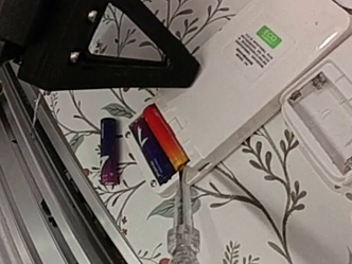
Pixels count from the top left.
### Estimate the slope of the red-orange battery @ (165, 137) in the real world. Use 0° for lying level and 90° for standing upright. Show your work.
Ends: upper (147, 107); lower (184, 166)
Axis, lower to upper (right, down, forward): x=-0.47, y=-0.72, z=0.50
Up: x=-0.52, y=-0.29, z=-0.81
Result: 3 deg

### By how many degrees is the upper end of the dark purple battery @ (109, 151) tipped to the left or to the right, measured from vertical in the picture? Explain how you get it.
Ends: upper (108, 118); lower (110, 185)
Result: to the left by 1 deg

